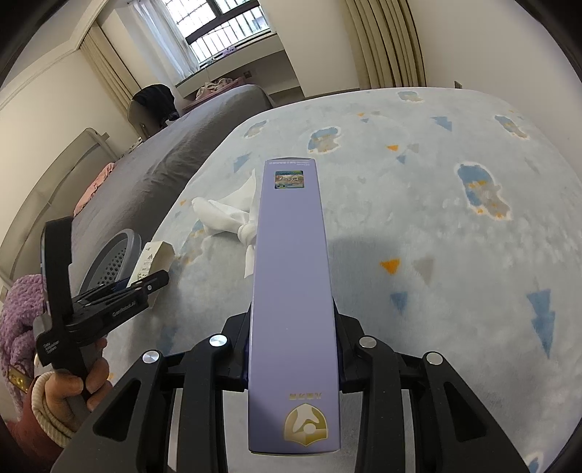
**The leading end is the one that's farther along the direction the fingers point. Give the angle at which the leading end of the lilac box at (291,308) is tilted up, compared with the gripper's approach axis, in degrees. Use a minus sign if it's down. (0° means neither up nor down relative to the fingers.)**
42

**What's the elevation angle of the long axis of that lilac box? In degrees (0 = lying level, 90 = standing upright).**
3 degrees

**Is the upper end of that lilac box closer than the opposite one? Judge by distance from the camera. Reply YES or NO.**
NO

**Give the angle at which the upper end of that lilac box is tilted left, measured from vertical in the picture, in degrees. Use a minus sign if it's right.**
1

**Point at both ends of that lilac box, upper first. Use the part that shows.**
(289,158) and (293,454)

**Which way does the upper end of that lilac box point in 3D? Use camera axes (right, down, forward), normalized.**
[-0.01, -0.81, 0.59]

